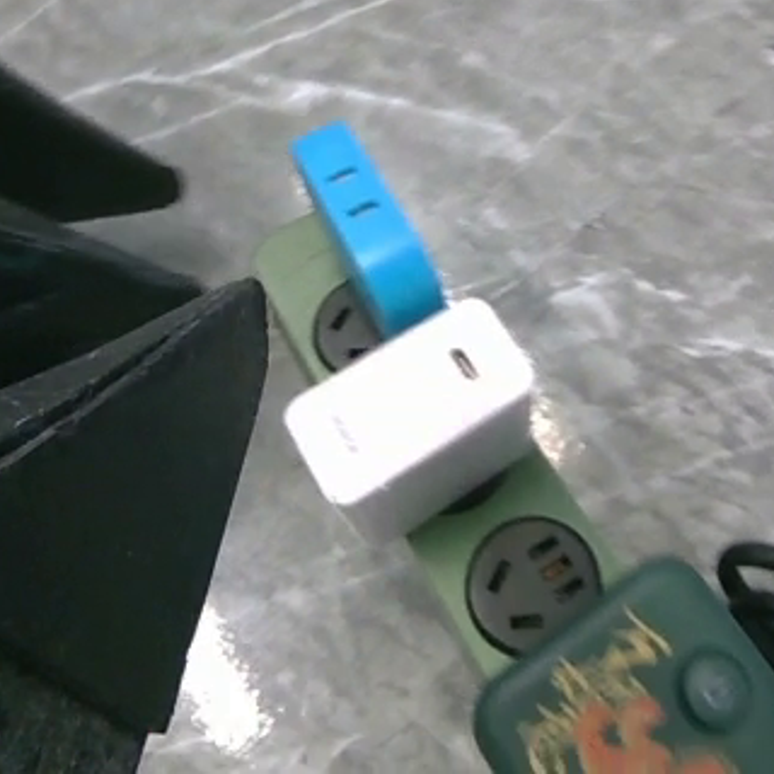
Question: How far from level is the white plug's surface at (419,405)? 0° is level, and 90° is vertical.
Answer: 9°.

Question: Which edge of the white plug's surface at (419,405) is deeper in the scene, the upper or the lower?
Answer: Upper.

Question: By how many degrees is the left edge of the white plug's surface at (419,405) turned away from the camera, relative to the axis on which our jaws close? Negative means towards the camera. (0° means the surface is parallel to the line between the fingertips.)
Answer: -9

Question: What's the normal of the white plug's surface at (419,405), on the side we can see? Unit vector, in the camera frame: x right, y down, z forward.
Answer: x=-0.03, y=-0.17, z=-0.99

